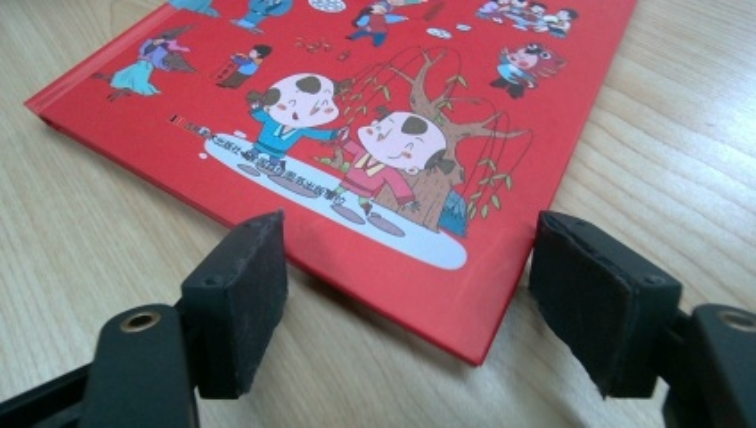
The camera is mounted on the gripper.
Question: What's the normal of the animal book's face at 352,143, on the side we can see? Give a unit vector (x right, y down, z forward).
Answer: (-0.05, -0.50, -0.86)

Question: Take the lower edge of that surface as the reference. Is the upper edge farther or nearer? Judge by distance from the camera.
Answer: farther

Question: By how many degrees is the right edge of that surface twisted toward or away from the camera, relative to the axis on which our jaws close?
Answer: 3 degrees toward

